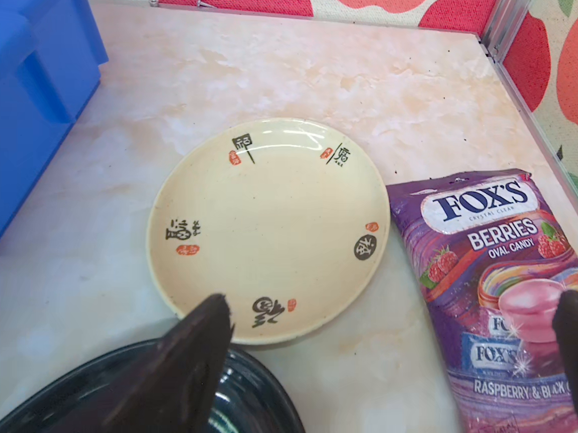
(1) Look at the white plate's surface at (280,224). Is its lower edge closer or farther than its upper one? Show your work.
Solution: Normal (right, down, forward): (-0.02, -0.48, -0.88)
Result: closer
